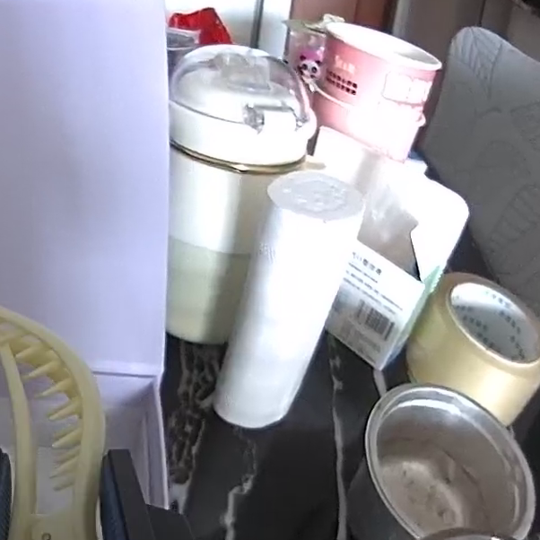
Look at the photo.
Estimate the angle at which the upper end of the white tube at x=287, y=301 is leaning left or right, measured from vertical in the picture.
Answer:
right by 17°
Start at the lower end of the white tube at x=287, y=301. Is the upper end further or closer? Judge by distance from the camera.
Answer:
closer
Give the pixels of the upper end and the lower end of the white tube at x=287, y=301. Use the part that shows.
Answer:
x=322, y=173 and x=244, y=428
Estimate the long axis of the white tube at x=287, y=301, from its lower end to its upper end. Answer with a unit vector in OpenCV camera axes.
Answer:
[0.22, -0.82, -0.53]
